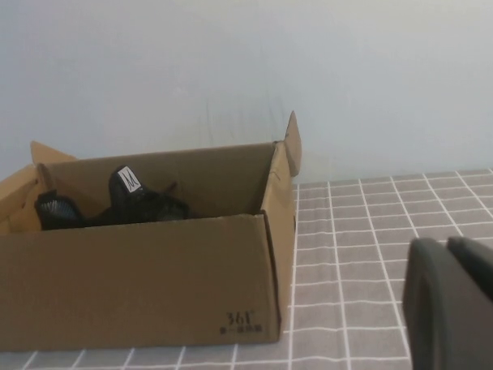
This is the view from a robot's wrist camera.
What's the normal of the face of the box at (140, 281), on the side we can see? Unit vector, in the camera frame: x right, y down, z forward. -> [-0.13, 0.39, -0.91]
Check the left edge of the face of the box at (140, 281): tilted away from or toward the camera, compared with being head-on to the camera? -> away
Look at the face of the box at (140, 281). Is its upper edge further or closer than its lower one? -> closer
